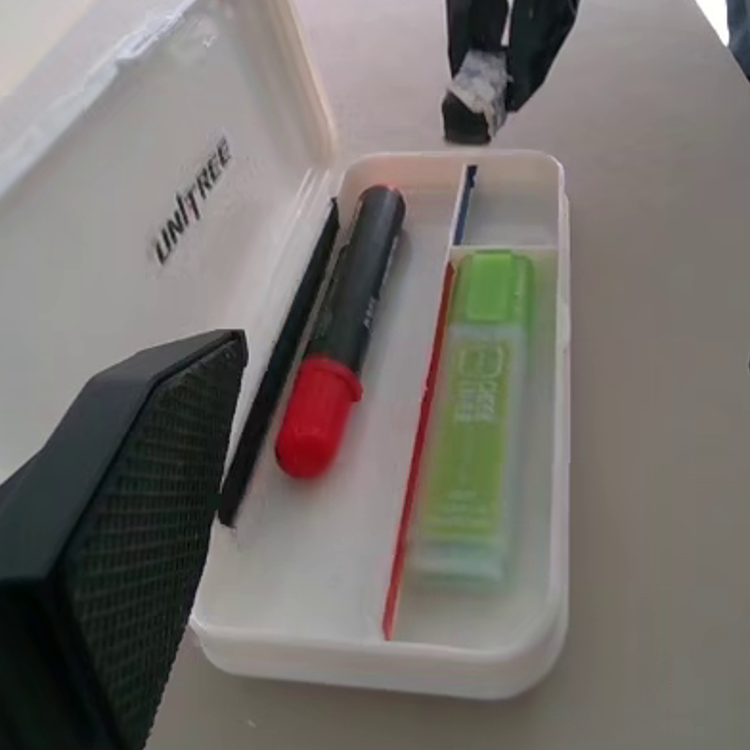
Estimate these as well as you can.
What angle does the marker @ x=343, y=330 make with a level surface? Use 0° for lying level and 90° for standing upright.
1 degree
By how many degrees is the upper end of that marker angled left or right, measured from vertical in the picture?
17 degrees right
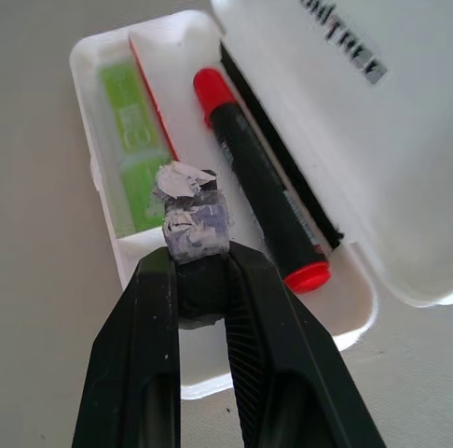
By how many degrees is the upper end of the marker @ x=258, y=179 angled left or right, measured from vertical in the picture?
26 degrees left
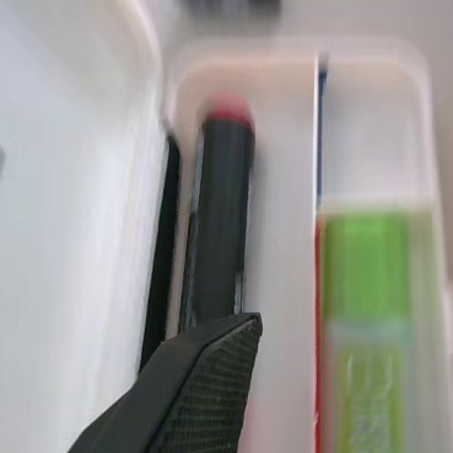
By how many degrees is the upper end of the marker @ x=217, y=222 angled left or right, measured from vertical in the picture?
4 degrees right
